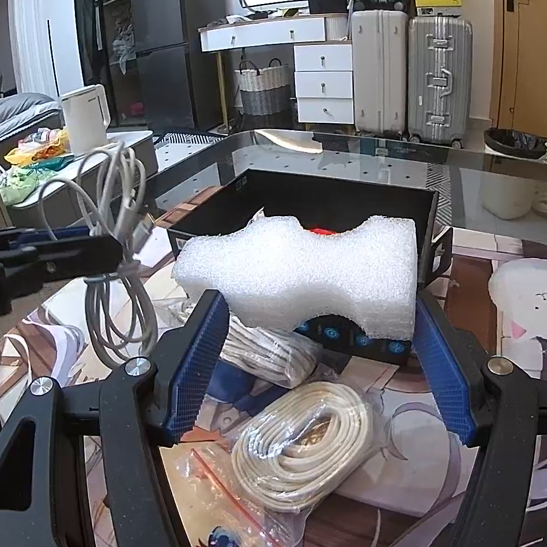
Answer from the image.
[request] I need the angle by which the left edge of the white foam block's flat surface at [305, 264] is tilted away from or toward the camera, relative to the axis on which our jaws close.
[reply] Away by 13 deg.
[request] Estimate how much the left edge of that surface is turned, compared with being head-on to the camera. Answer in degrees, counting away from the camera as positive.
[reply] 19
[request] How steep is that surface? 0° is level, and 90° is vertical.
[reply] 18 deg.
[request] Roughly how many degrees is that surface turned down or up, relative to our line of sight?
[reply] Up by 39 deg.
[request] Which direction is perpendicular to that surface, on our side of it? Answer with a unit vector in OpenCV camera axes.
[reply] (-0.32, -0.59, -0.74)
